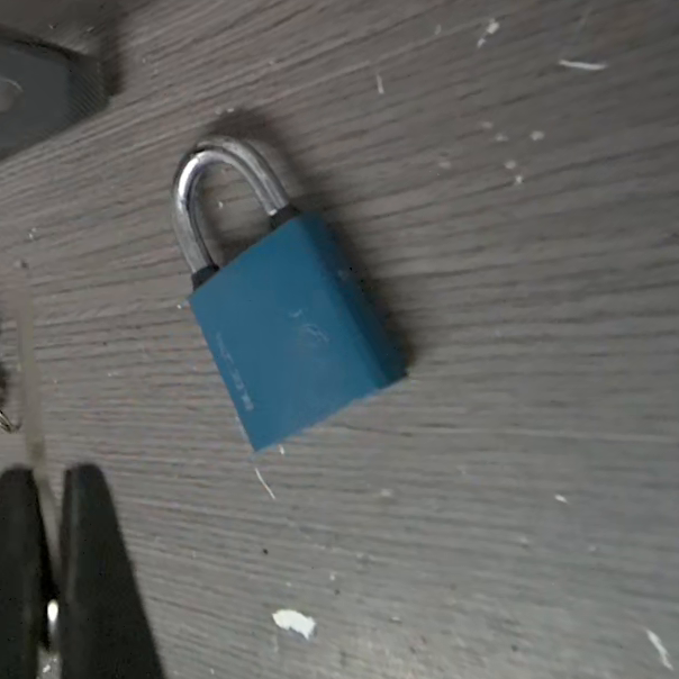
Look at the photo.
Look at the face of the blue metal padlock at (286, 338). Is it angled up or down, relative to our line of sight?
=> Down
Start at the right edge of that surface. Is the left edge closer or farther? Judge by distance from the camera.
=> Farther
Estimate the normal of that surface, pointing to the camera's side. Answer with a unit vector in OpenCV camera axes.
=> x=-0.52, y=0.19, z=-0.83
